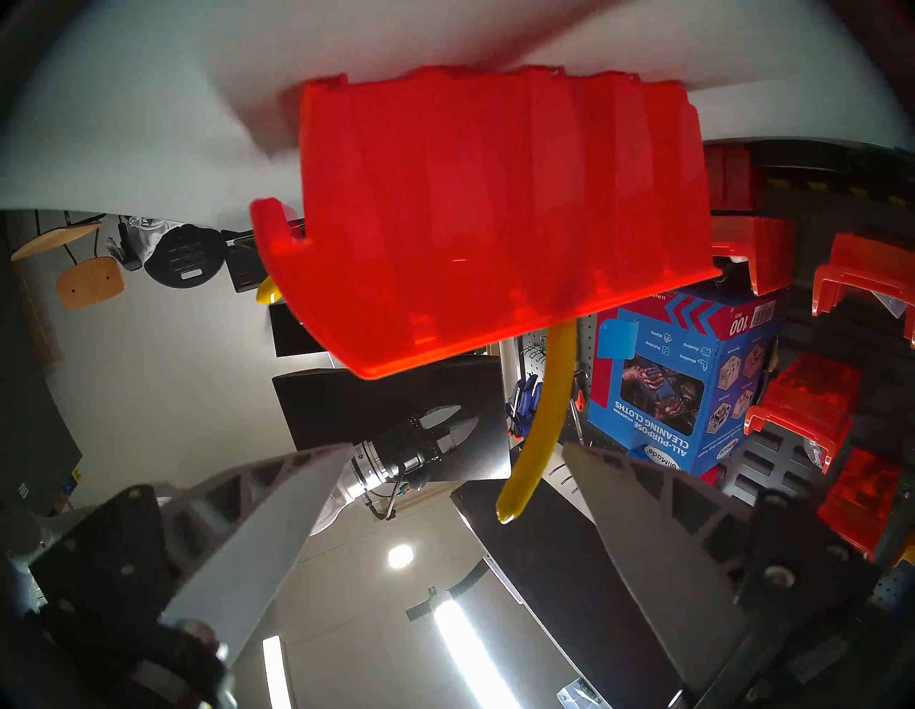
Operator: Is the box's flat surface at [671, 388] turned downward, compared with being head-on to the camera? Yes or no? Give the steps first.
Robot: Normal (right, down, forward): [-0.90, 0.24, -0.37]
Result: yes
